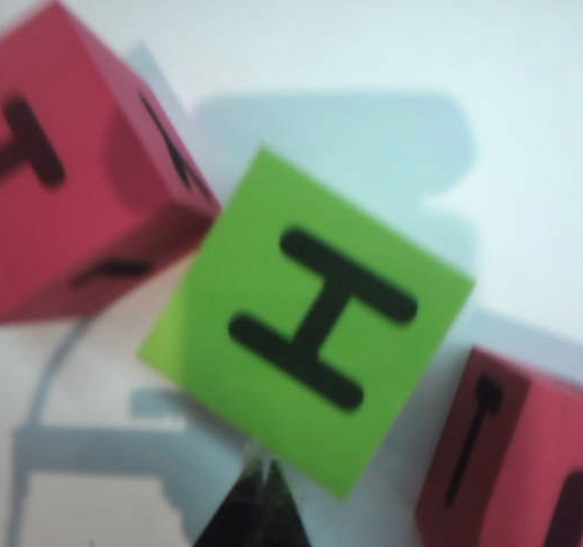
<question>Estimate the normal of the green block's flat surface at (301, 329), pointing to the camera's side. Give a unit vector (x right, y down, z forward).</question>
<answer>x=-0.12, y=0.00, z=-0.99</answer>
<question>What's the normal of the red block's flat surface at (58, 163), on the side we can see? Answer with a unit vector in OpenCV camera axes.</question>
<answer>x=-0.11, y=0.00, z=-0.99</answer>
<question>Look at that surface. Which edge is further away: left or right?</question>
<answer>Left</answer>
